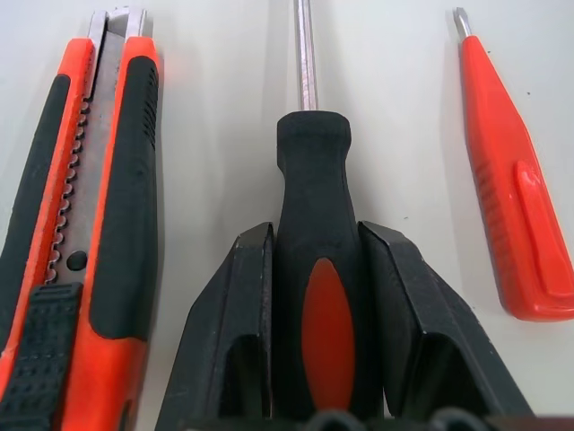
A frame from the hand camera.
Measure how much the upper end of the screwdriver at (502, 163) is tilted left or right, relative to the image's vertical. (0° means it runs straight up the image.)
Left by 15 deg

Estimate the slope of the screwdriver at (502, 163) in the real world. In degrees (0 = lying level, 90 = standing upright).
2 deg

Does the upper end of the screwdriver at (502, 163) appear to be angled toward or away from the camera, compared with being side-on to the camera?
Away

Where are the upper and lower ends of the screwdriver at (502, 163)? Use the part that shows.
(459, 7) and (544, 320)

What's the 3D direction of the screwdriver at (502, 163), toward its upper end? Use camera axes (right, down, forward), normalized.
(0.05, -0.89, 0.45)

